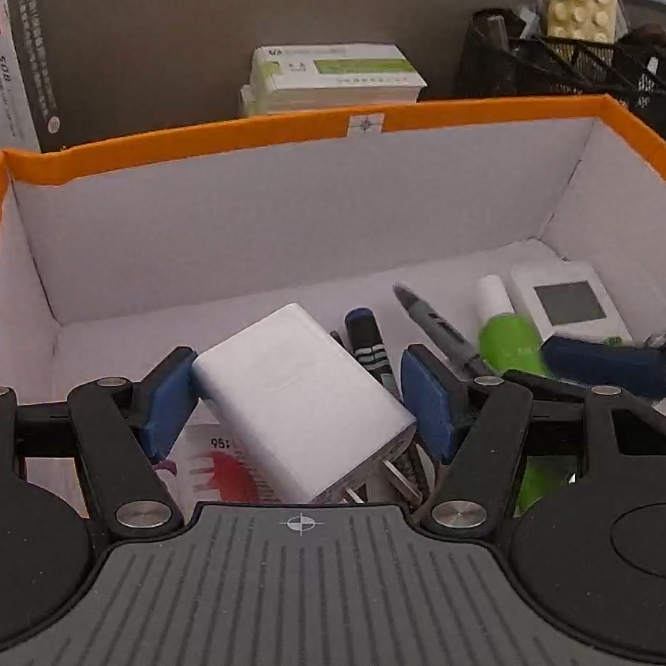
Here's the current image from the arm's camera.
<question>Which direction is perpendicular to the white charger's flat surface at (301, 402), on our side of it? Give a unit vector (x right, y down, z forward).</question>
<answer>x=0.02, y=-0.57, z=-0.82</answer>
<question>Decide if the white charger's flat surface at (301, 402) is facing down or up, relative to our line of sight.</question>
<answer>Up</answer>
